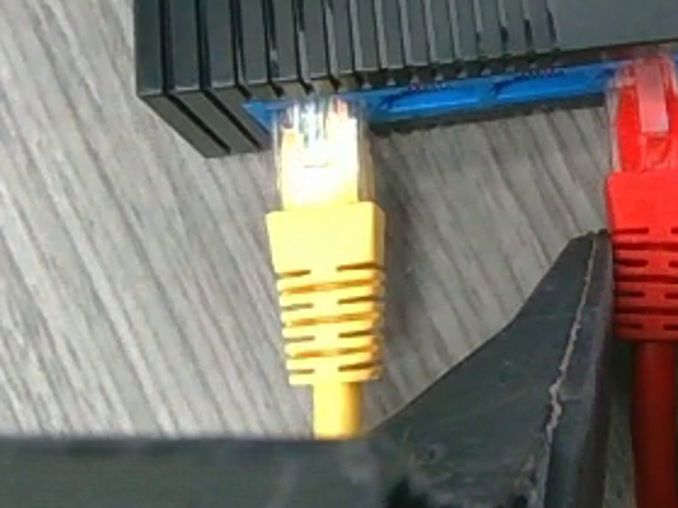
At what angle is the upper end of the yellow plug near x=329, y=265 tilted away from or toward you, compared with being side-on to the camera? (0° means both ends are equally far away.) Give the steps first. Ends: upper x=325, y=98; lower x=333, y=437
Axis, lower to upper (right, down, forward): x=-0.04, y=-1.00, z=0.02
Result: 0°
